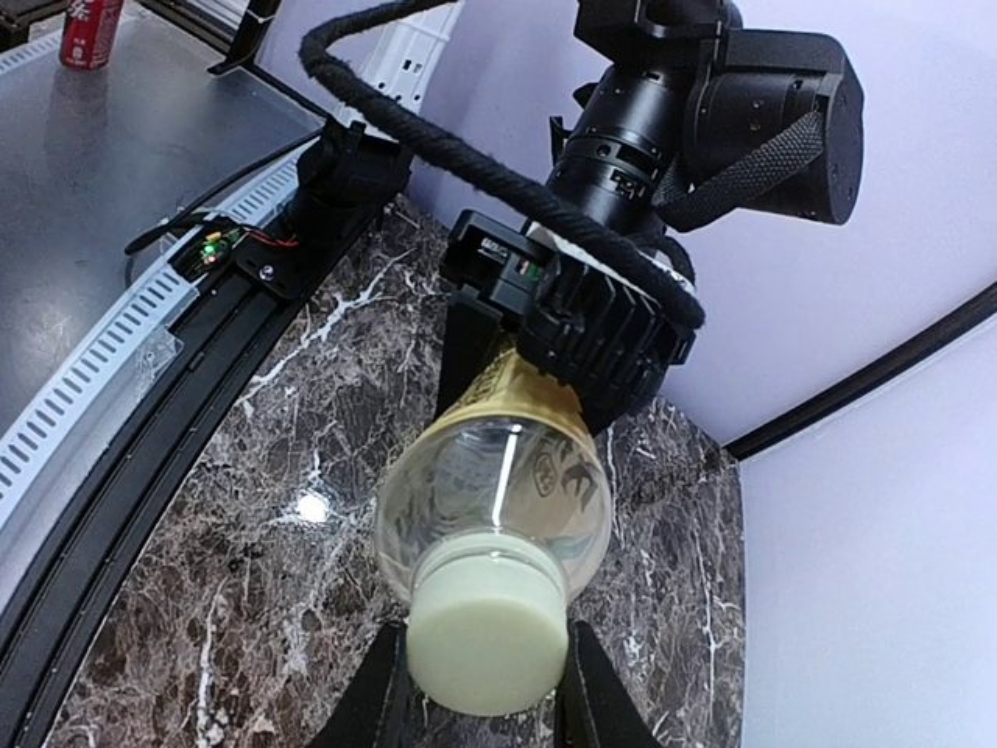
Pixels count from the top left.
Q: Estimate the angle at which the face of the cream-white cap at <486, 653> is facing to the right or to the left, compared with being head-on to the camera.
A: left by 1°
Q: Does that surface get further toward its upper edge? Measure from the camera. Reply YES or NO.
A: NO
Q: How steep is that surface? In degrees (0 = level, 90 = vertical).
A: 52°
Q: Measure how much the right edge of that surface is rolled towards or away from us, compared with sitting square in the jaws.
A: towards by 1°
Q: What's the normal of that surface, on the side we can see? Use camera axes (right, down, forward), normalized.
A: x=0.01, y=0.08, z=-1.00
